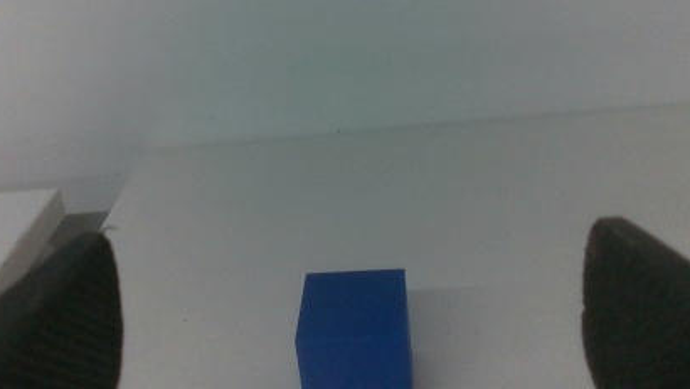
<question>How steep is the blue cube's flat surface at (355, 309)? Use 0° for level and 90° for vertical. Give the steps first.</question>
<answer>Normal (right, down, forward): [-0.12, -0.85, -0.52]
Up: [-0.10, -0.87, -0.49]
Result: 2 deg</answer>
